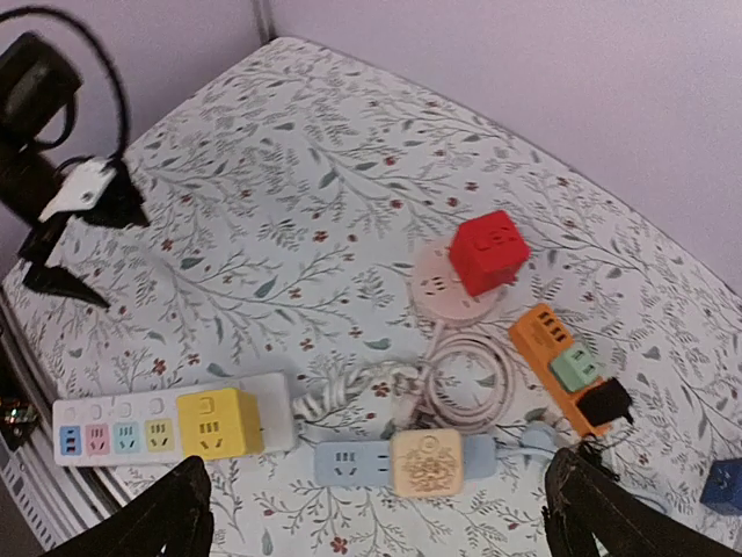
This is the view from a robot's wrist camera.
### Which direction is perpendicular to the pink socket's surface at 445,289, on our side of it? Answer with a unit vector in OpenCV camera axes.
x=-0.03, y=-0.42, z=-0.91

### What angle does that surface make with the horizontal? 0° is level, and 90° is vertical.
2°

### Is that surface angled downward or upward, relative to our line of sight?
Up

